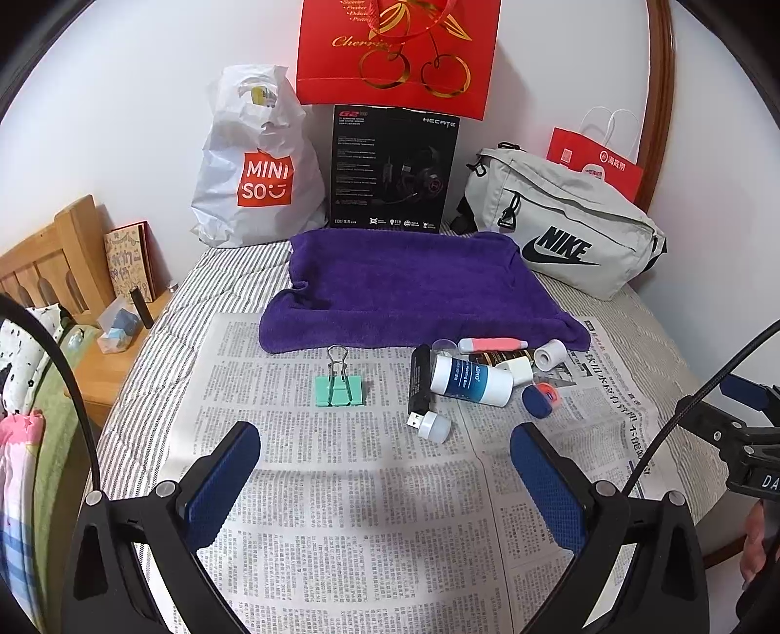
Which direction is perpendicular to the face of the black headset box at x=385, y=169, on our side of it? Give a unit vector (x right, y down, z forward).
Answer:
x=0.08, y=0.65, z=-0.75
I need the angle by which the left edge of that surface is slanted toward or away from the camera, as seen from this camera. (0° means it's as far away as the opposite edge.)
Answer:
Toward by 4 deg
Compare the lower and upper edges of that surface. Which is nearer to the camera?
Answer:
Upper
